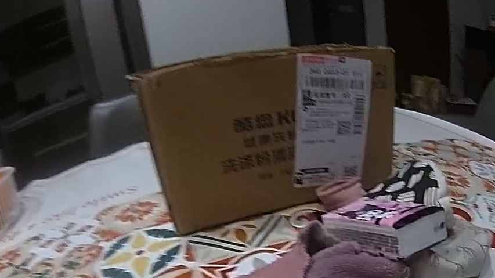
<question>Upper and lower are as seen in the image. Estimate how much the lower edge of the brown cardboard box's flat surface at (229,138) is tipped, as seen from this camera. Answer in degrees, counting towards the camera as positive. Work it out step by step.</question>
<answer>Normal (right, down, forward): (0.29, 0.24, -0.93)
Result: -14</answer>
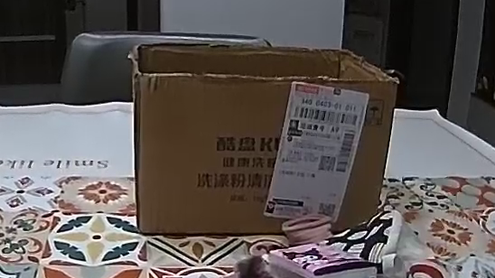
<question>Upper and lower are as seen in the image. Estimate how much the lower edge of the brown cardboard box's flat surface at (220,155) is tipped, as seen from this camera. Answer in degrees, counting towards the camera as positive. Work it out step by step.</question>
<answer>Normal (right, down, forward): (0.18, 0.35, -0.92)
Result: -22</answer>
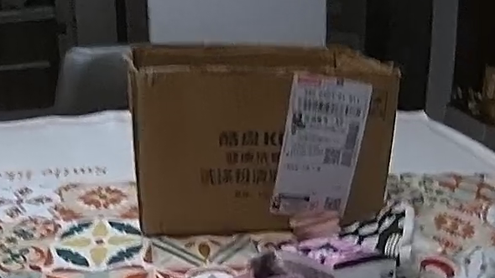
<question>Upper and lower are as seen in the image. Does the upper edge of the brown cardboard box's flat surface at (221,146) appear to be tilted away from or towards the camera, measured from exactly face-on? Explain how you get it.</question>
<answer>Normal (right, down, forward): (0.22, 0.32, -0.92)
Result: towards the camera</answer>
